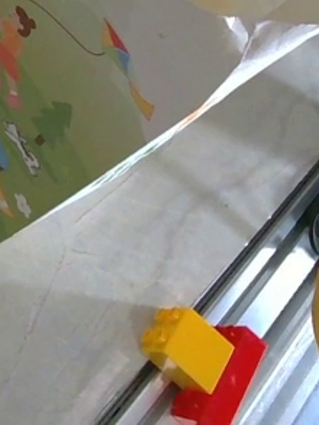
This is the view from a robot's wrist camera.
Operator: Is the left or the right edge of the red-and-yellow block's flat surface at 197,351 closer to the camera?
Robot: the left edge
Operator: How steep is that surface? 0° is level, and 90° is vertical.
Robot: 2 degrees
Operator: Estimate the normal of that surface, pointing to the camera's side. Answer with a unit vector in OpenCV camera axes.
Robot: (0.43, -0.19, -0.88)
